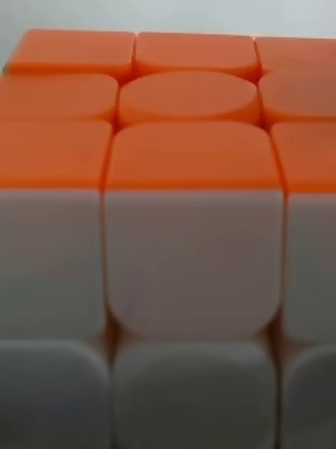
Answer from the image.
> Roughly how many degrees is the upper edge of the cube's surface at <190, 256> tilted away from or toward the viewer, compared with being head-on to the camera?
Toward the viewer by 31 degrees
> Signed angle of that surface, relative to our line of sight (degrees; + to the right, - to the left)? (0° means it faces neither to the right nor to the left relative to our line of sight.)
3
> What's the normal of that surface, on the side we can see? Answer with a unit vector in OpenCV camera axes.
[0.03, 0.49, -0.87]
